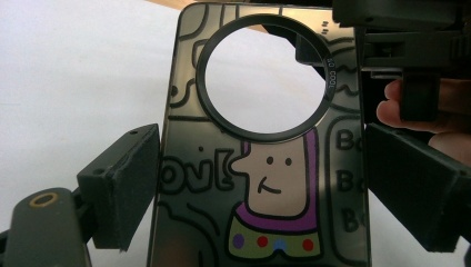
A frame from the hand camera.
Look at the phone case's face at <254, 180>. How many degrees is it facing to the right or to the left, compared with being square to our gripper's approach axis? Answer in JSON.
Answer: {"direction": "left", "degrees": 2}
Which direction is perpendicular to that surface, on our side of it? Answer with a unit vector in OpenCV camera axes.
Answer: [-0.02, -0.22, -0.98]
